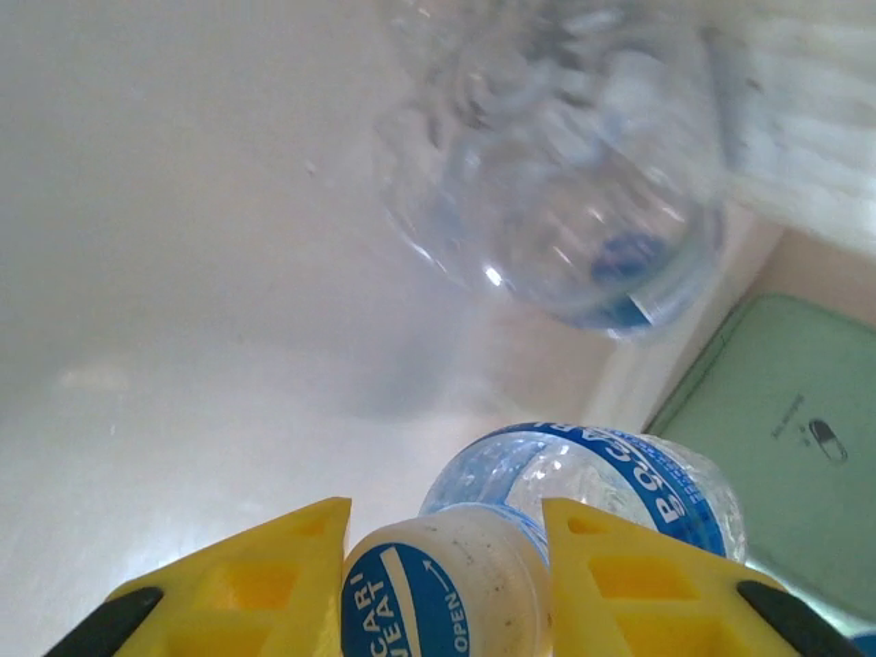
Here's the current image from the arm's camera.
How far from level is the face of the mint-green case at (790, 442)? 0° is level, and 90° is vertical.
89 degrees
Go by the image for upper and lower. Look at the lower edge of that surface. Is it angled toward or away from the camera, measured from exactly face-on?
Toward the camera
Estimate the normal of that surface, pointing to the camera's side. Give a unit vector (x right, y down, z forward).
x=-0.27, y=-0.50, z=-0.82
